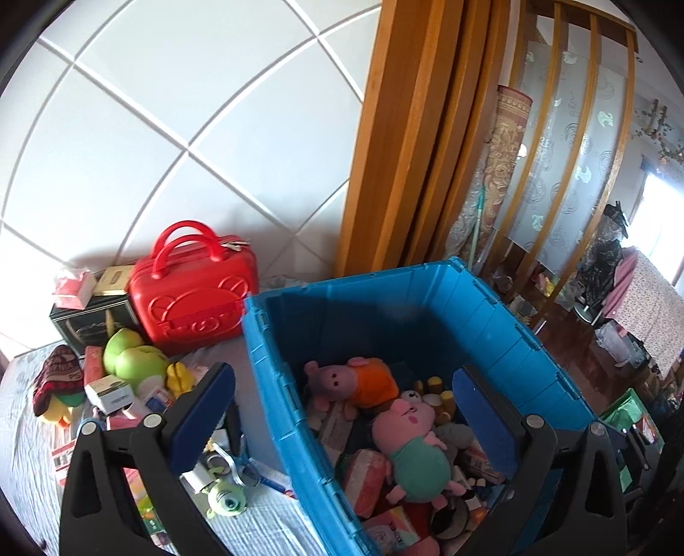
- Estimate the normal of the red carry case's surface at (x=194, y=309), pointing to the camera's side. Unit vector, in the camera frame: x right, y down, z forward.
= [0.54, 0.53, -0.65]
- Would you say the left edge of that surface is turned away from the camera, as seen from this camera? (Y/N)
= N
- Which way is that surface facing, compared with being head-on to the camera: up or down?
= down
